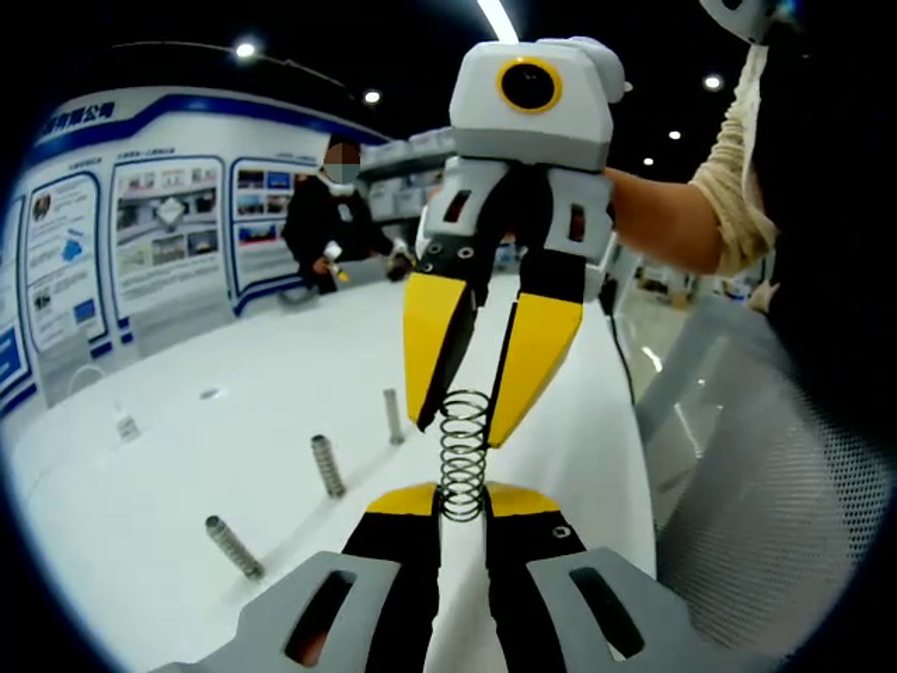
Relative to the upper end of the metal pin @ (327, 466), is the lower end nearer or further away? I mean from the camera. Further away
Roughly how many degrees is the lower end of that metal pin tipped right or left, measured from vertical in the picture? Right by 19°
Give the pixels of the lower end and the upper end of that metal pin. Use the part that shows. (339, 497) and (317, 435)
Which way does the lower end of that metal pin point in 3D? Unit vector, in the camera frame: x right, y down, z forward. [0.04, 0.96, 0.29]
